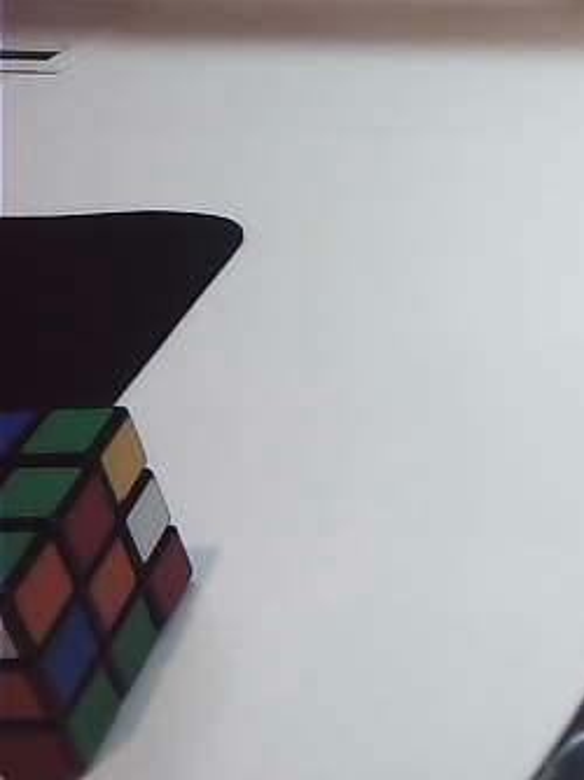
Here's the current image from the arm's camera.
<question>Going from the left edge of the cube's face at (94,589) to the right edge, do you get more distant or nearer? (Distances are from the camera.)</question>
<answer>more distant</answer>
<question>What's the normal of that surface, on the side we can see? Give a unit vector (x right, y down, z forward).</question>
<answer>x=0.92, y=0.01, z=-0.40</answer>
